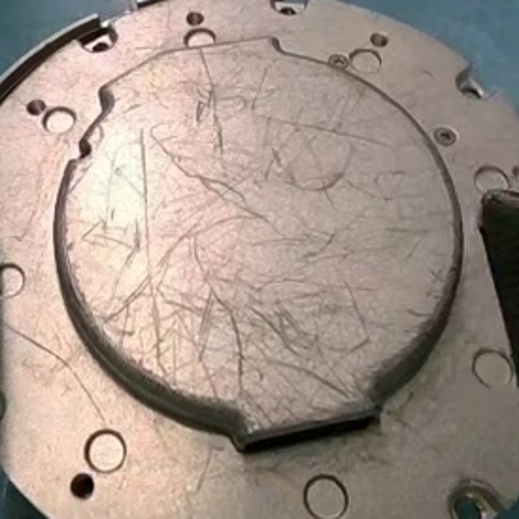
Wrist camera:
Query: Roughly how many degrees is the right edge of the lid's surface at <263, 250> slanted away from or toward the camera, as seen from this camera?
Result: away from the camera by 5 deg
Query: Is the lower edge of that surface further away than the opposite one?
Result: nope
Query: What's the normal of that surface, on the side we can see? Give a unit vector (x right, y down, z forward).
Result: x=0.07, y=-0.41, z=-0.91
